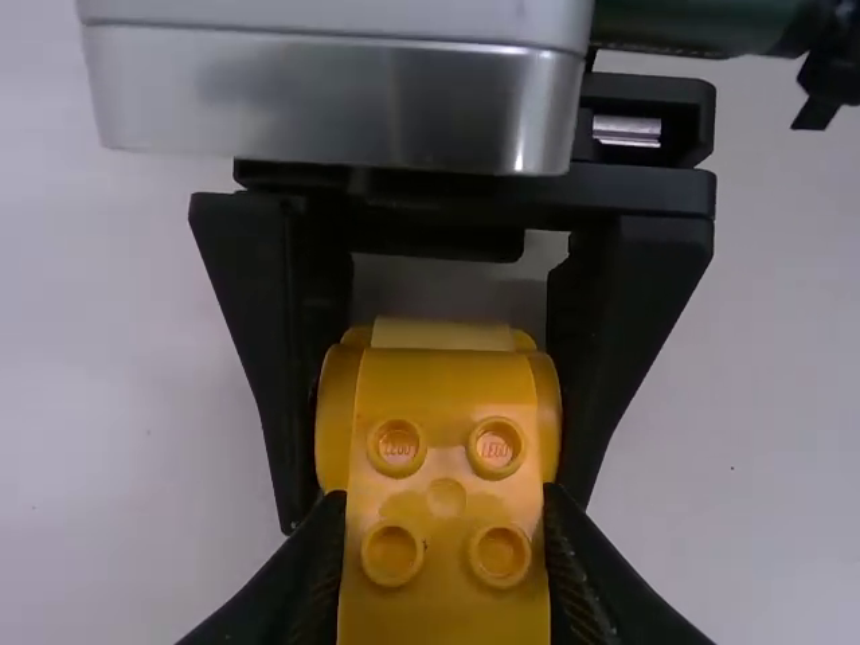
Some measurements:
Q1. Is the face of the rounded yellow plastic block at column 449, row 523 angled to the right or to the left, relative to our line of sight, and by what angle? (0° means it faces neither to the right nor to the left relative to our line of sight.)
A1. right by 2 degrees

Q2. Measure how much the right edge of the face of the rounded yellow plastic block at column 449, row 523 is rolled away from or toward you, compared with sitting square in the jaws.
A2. away by 2 degrees

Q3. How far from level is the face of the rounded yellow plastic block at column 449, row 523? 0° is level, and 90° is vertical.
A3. 4 degrees

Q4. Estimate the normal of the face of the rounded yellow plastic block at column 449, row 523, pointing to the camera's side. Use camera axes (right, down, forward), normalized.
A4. x=0.00, y=-0.41, z=-0.91

